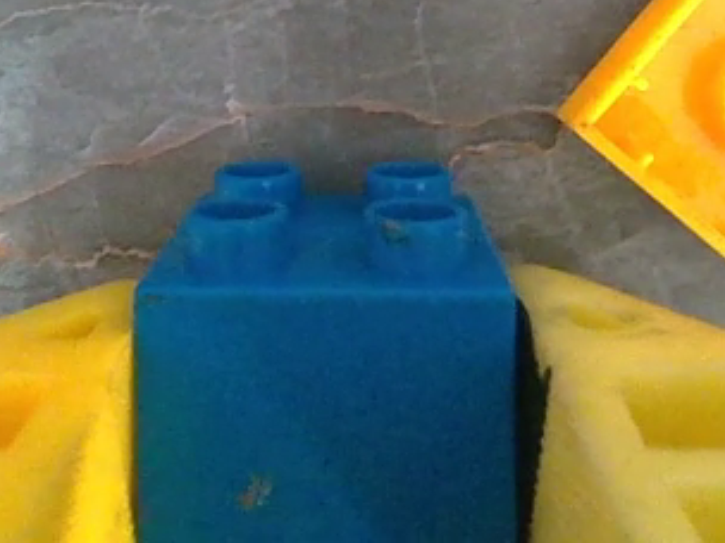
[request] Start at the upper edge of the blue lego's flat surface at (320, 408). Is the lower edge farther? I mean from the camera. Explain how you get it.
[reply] Normal (right, down, forward): (-0.02, 0.27, -0.96)
Result: yes
